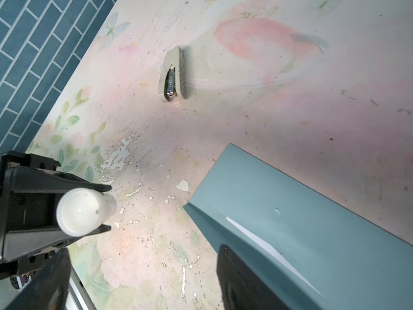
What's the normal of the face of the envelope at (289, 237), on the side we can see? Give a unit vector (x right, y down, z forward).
(-0.22, -0.29, -0.93)
